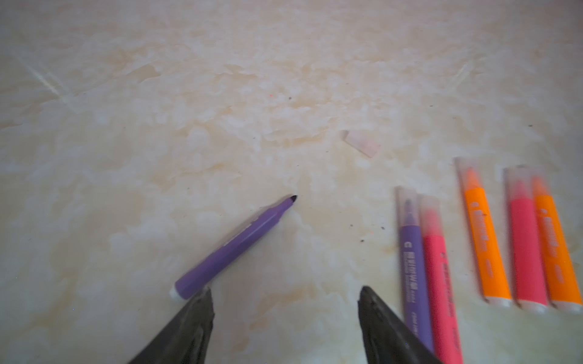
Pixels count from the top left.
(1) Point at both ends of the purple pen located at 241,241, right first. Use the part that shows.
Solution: 296,196 and 172,298
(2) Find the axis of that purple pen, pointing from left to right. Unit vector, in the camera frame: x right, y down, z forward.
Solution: x=0.75, y=-0.55, z=0.37
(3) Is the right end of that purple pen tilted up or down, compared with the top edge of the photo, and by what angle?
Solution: up by 40°
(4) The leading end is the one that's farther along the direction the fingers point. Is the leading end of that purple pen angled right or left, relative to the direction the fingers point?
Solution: right
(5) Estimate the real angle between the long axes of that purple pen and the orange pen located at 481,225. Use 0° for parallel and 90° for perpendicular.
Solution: 37°
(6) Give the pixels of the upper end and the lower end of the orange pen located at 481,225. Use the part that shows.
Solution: 463,156 and 502,306
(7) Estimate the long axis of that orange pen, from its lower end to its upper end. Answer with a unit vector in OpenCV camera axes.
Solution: x=0.19, y=-0.85, z=0.49
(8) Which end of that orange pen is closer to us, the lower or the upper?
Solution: the lower end
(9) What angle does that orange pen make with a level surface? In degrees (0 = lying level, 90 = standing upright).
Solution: 2°
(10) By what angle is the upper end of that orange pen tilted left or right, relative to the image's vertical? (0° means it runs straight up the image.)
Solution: left by 14°
